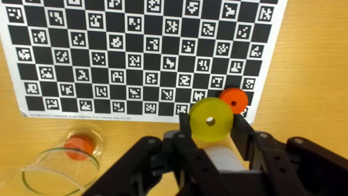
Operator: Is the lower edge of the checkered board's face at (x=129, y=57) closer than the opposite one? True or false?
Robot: False.
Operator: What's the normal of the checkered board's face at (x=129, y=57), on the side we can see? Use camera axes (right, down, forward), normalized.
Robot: [0.05, 0.41, -0.91]
